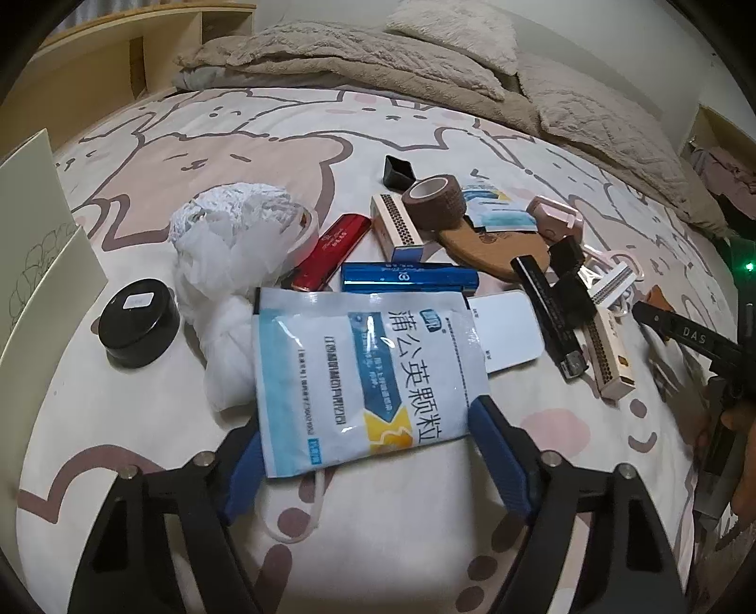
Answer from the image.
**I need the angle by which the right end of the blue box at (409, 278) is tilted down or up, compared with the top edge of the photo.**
0°

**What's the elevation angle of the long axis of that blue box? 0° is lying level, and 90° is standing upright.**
2°

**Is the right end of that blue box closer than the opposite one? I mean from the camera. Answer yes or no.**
no

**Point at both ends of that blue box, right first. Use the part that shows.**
(479, 279) and (339, 279)

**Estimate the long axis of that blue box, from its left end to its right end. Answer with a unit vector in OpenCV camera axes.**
x=0.99, y=-0.02, z=0.14

